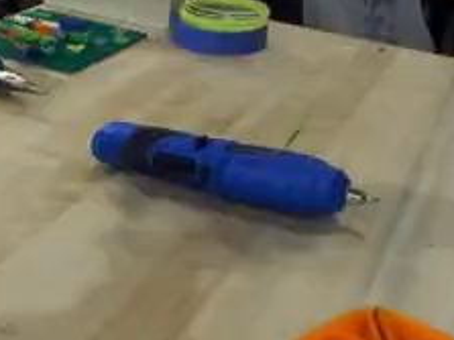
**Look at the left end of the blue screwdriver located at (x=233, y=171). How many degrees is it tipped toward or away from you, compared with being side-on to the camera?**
away by 16°

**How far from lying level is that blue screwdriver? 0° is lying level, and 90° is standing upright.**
1°

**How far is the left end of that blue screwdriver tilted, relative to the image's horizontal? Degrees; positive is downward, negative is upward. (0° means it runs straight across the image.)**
-13

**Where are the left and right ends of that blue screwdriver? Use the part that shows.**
(x=92, y=137) and (x=374, y=204)

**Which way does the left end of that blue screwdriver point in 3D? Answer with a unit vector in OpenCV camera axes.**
[-0.93, -0.22, 0.28]

